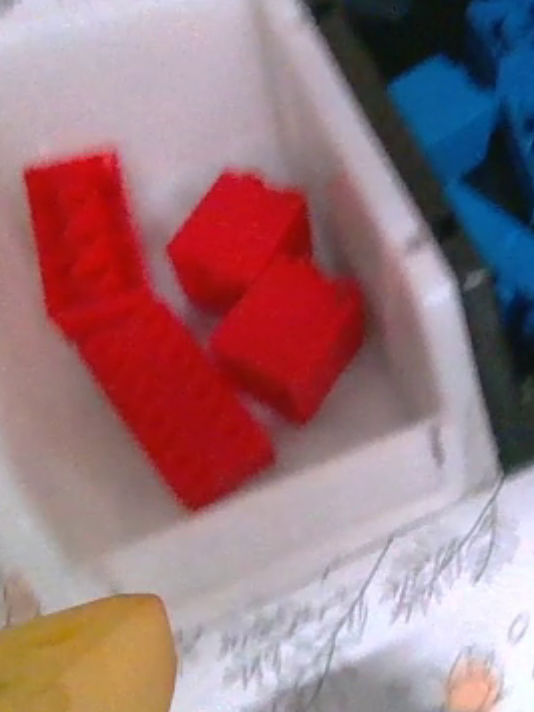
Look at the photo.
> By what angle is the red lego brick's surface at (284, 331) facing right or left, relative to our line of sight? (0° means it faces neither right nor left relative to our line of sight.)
8° left
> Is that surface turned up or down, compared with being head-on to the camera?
Up
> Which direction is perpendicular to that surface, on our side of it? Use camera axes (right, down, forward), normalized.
(-0.14, -0.42, -0.90)
